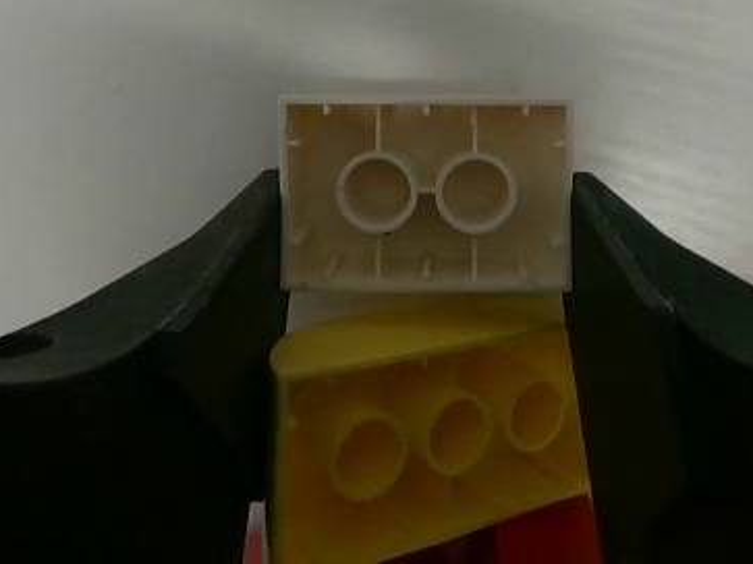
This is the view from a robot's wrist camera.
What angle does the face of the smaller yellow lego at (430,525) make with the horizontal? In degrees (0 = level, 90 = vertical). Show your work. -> Normal (right, down, forward): [0.30, 0.07, -0.95]
Up: [-0.07, 0.24, -0.97]
Result: 24 degrees
